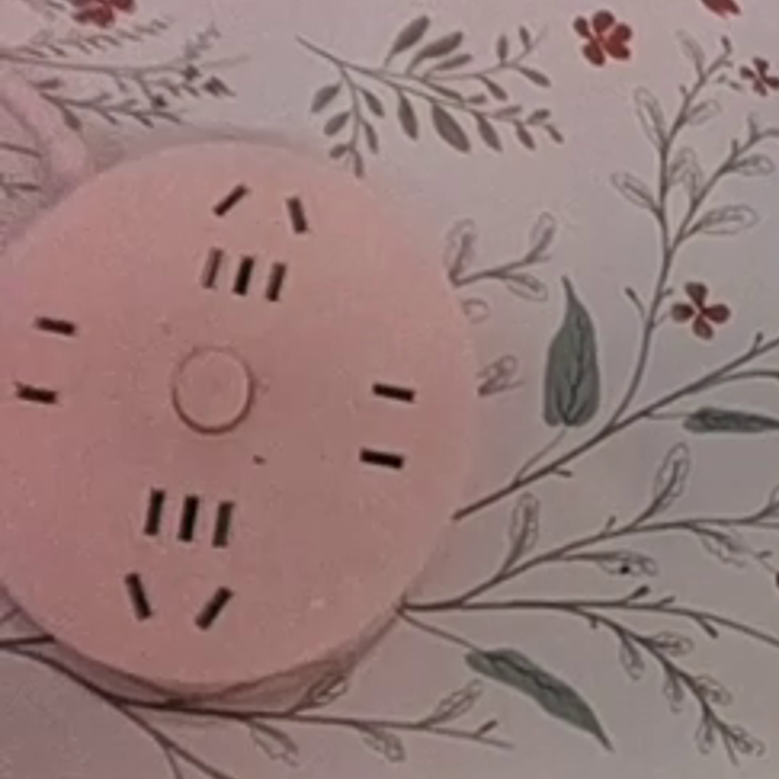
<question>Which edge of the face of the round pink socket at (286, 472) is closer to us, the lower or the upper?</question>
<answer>Lower.</answer>
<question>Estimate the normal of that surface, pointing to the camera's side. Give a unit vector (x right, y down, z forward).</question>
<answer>x=0.13, y=-0.33, z=-0.94</answer>
